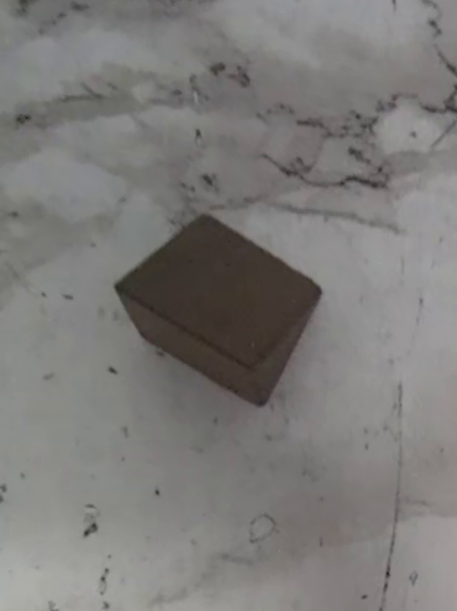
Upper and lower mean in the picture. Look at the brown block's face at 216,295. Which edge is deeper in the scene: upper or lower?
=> Upper
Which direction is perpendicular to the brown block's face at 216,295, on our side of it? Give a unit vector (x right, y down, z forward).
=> [0.31, -0.80, -0.51]
